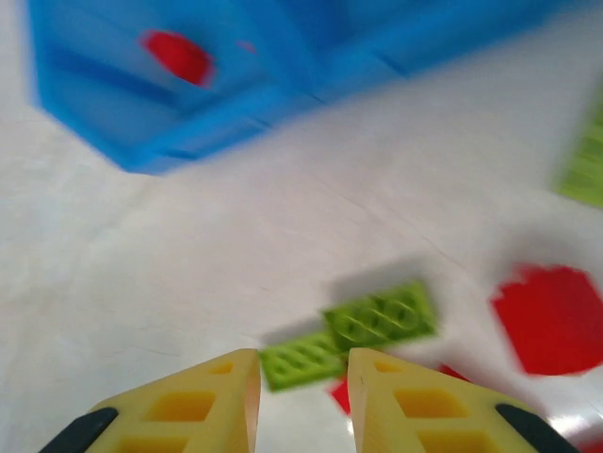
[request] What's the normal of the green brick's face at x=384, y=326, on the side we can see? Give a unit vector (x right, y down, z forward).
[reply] (-0.48, -0.01, -0.88)
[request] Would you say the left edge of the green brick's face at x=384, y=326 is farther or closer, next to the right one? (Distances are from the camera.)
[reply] Farther
